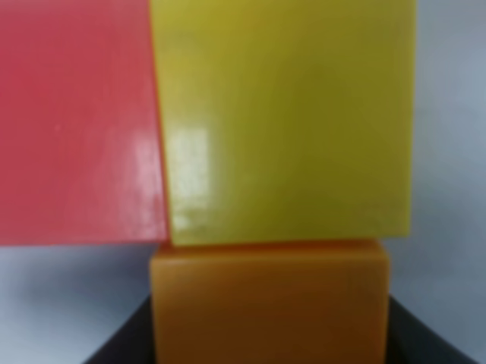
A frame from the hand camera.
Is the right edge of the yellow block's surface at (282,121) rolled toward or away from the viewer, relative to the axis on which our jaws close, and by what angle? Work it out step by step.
Normal (right, down, forward): [-0.06, 0.16, -0.98]
Line between the fingertips: [1.00, -0.01, 0.00]
Result: 4° toward the viewer.
